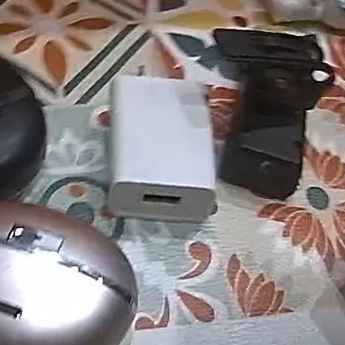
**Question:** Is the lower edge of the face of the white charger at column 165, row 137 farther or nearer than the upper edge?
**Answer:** nearer

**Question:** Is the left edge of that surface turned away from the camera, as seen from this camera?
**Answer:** no

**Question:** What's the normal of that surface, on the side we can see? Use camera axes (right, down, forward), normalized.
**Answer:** x=0.16, y=-0.55, z=-0.82

